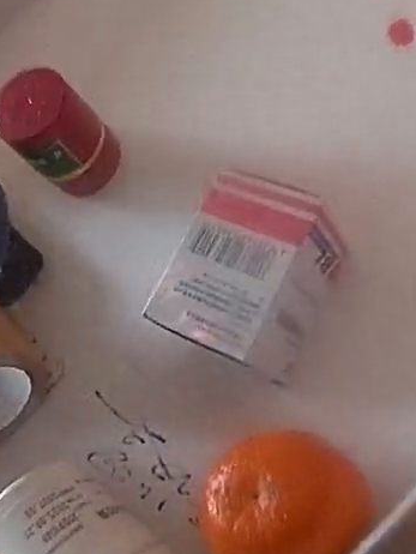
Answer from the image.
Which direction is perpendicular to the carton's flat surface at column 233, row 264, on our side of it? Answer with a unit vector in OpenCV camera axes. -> (-0.39, -0.26, -0.88)
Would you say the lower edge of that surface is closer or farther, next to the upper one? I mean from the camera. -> Closer
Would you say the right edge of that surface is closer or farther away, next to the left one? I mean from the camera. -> Closer
